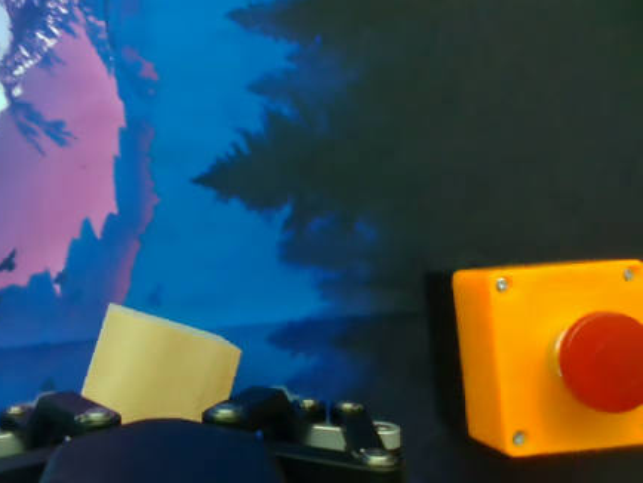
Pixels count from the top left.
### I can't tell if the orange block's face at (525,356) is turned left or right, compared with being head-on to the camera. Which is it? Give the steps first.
Normal (right, down, forward): [0.25, -0.05, -0.97]
Result: Right.

